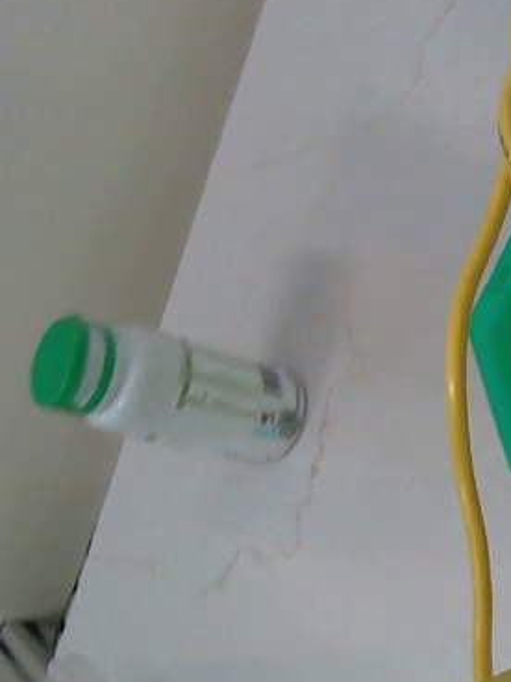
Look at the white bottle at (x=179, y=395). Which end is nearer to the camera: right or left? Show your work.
Ends: left (x=35, y=355); right (x=301, y=429)
Axis, right to left (right, down, forward): (-0.83, -0.31, -0.46)
Result: left
